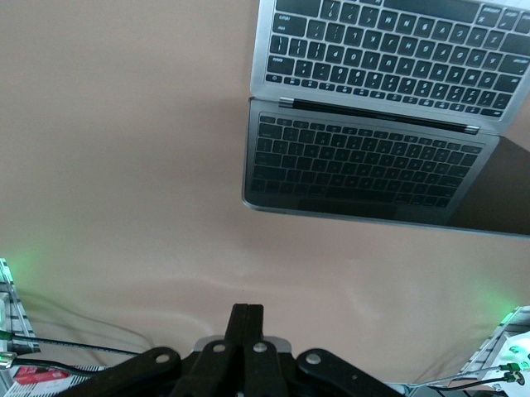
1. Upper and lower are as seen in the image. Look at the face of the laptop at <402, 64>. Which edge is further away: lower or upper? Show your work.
Normal (right, down, forward): x=0.03, y=0.53, z=-0.85
Result: lower
